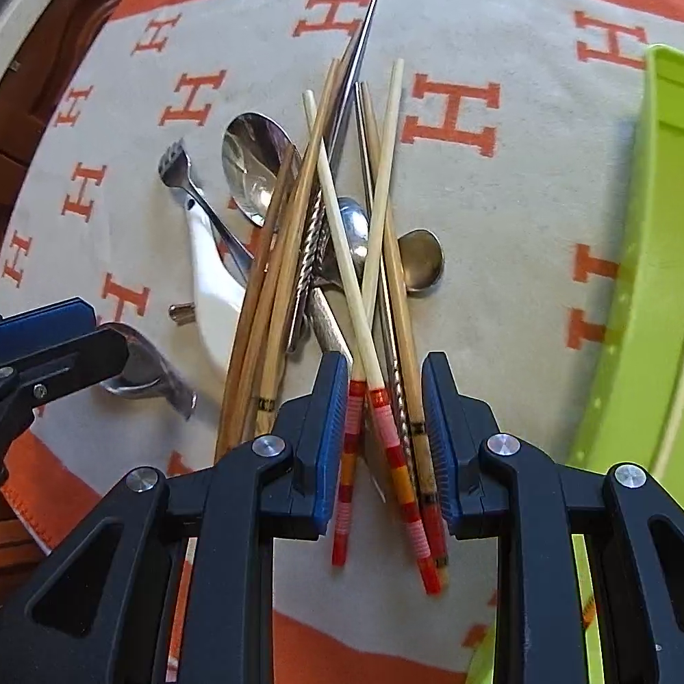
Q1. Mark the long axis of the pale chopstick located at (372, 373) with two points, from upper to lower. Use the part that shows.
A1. (318, 145) and (434, 594)

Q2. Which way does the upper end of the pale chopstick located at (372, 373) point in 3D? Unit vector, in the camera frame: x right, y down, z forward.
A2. x=-0.23, y=-0.96, z=0.15

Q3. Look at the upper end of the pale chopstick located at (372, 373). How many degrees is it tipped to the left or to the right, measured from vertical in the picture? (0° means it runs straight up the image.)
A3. 14 degrees to the left

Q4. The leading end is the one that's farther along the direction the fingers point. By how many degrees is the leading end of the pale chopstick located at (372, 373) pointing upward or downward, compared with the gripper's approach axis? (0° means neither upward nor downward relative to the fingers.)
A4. 57 degrees upward

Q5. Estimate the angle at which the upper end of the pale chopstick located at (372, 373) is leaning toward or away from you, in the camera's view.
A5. 5 degrees away from me

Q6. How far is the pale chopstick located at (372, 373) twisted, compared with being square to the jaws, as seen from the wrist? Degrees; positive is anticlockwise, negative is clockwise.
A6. 17

